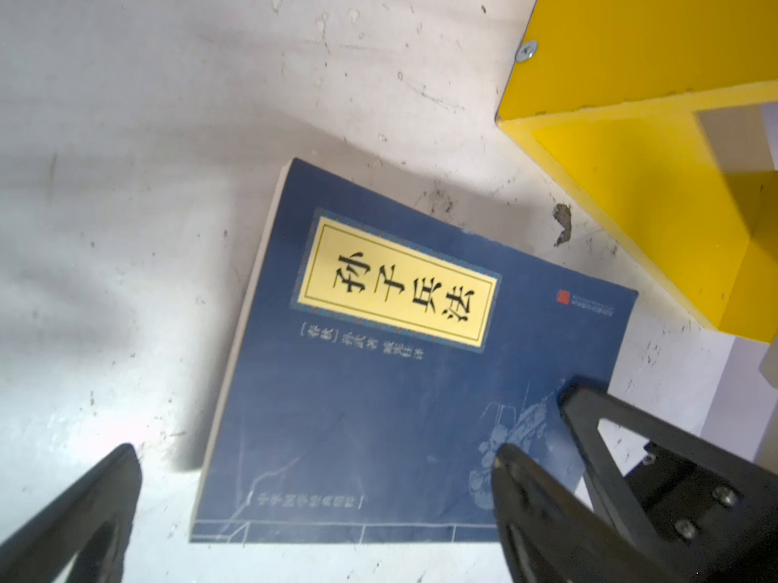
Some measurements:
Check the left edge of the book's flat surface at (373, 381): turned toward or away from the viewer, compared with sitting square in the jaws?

Toward

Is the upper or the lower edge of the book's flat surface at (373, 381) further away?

Lower

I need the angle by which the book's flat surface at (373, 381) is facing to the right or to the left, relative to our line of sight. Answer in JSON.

{"direction": "right", "degrees": 30}

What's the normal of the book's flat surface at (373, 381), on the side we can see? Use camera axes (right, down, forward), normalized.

(0.50, 0.17, -0.85)

